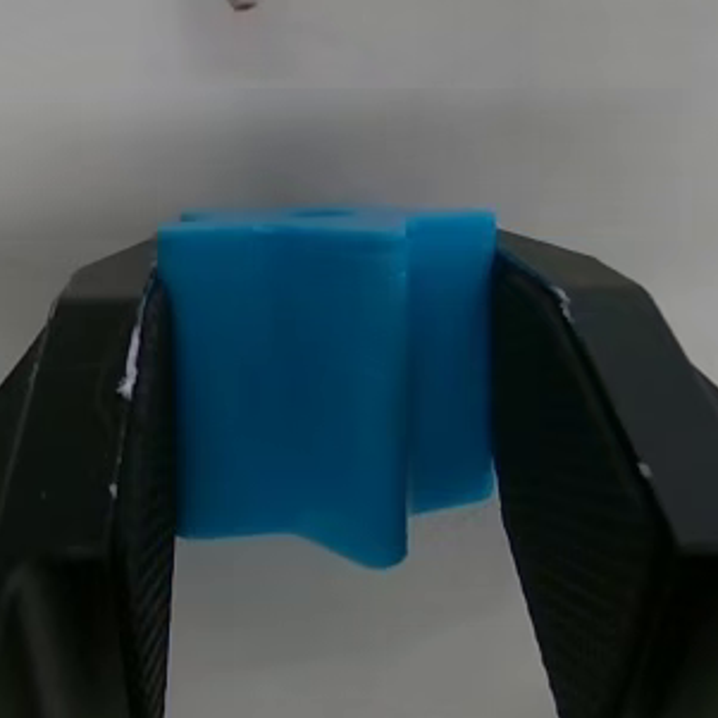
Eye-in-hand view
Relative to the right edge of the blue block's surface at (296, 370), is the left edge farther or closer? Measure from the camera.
farther
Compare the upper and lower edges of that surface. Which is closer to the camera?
upper
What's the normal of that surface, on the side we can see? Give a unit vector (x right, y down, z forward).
x=-0.12, y=0.26, z=-0.96
